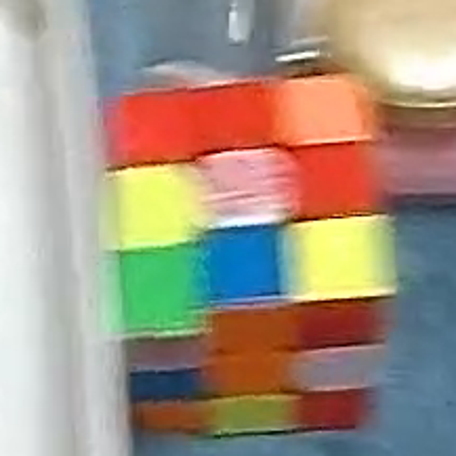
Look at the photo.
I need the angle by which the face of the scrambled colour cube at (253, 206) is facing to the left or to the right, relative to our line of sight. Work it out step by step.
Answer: Normal (right, down, forward): [-0.02, -0.51, -0.86]
Result: Left by 1 degree
